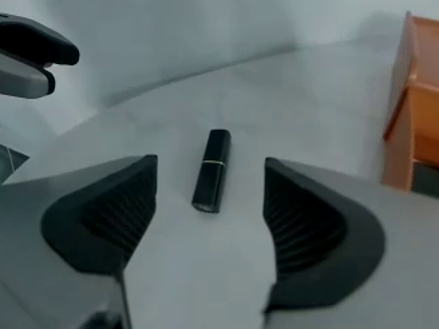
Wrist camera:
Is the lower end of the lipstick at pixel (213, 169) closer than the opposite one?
yes
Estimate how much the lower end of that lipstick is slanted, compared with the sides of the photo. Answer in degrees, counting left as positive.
12
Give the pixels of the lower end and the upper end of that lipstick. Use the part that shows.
(203, 212) and (221, 129)
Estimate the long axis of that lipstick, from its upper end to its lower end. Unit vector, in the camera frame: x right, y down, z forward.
(-0.17, 0.88, -0.45)
